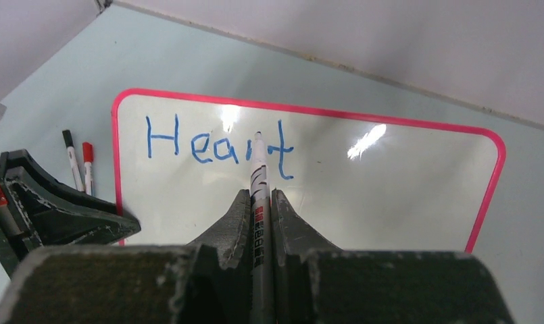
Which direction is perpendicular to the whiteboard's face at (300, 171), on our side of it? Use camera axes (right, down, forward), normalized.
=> [-0.07, 0.27, -0.96]
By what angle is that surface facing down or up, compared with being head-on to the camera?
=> 18 degrees down
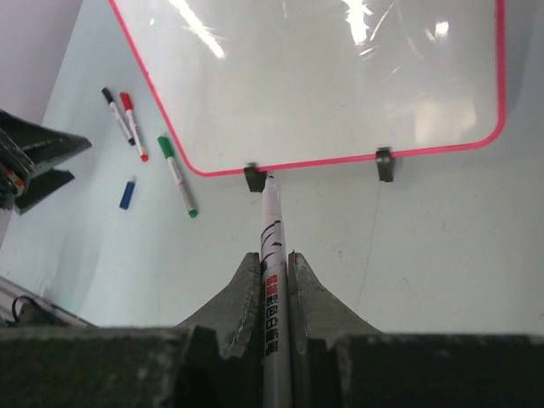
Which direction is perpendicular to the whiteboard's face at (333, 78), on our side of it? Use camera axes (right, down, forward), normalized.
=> [-0.37, 0.56, -0.74]
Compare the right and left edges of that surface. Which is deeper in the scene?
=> the left edge
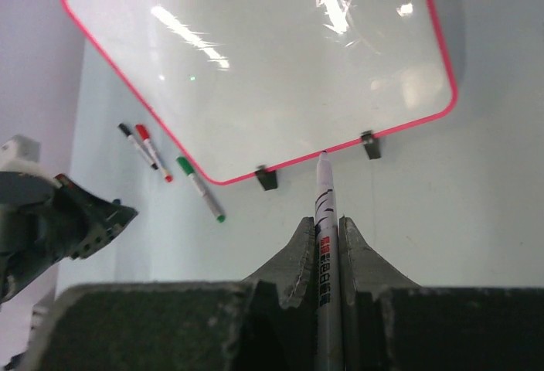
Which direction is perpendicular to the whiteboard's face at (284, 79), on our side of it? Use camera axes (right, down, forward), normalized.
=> [-0.31, 0.63, -0.71]
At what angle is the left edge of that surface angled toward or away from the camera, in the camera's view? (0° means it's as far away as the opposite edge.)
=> 18 degrees away from the camera
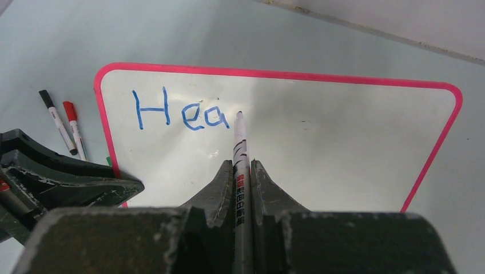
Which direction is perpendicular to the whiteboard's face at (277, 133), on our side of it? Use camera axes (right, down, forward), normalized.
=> [0.01, 0.46, -0.89]
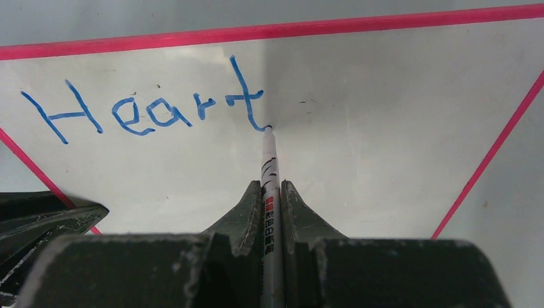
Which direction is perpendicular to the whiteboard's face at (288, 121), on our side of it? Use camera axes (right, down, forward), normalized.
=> [0.04, 0.67, -0.74]
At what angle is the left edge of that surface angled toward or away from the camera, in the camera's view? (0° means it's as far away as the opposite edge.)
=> 6 degrees toward the camera
